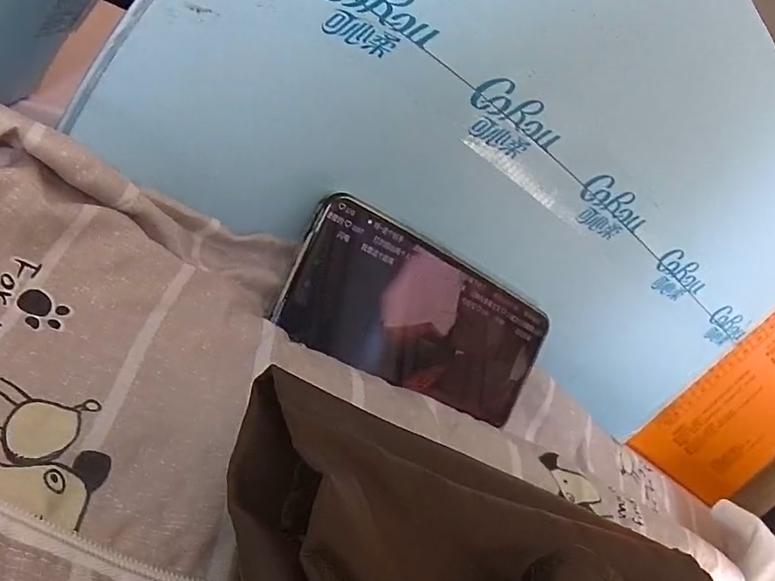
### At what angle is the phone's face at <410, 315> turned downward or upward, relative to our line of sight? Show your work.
Normal (right, down, forward): [0.55, 0.07, -0.83]
Result: 7 degrees down

